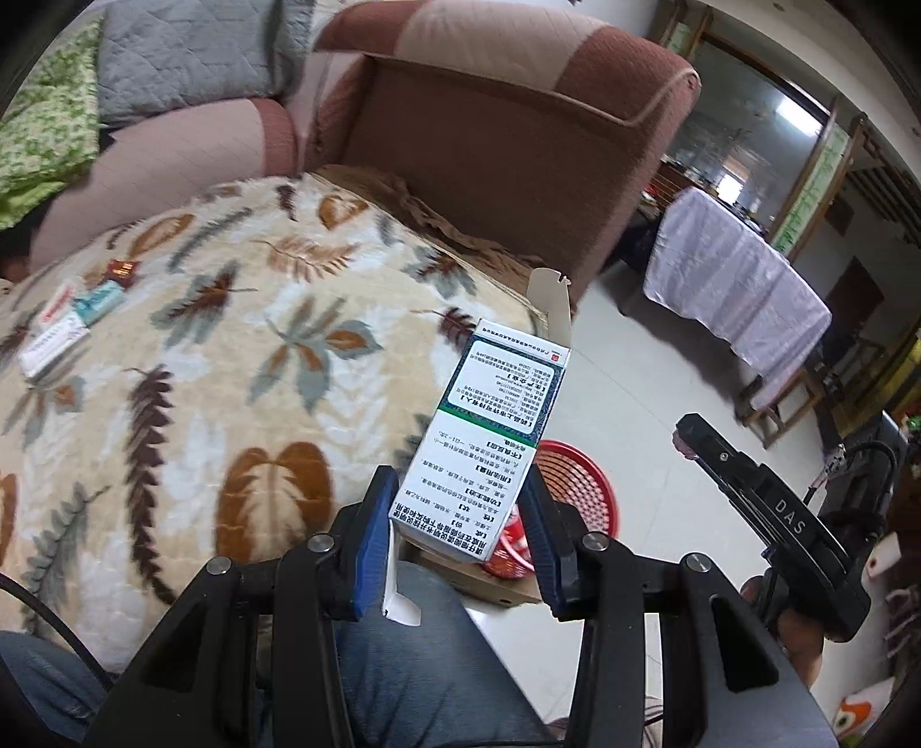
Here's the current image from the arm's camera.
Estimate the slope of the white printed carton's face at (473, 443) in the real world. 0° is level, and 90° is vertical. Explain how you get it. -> Normal (right, down, forward): (-0.14, -0.41, -0.90)
Up: (0.28, -0.66, -0.70)
Result: 31°
